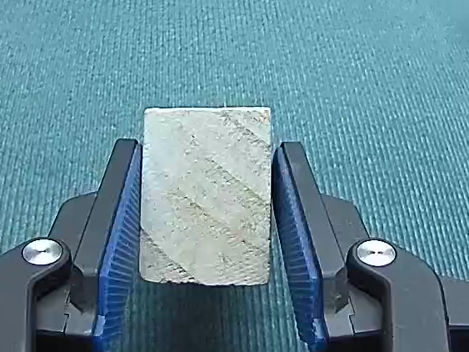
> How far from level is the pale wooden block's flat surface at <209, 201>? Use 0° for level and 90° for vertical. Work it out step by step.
Normal (right, down, forward): x=-0.04, y=-0.10, z=-0.99
Up: x=0.18, y=-0.46, z=-0.87
Result: 26°
